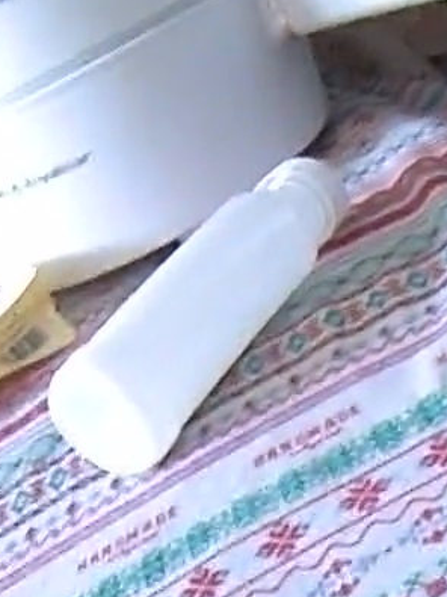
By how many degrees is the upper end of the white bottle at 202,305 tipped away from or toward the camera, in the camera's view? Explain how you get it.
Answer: Ends: upper 336,165; lower 77,452
Axis, lower to upper (right, down, forward): (0.50, -0.56, 0.67)
Result: 42° away from the camera
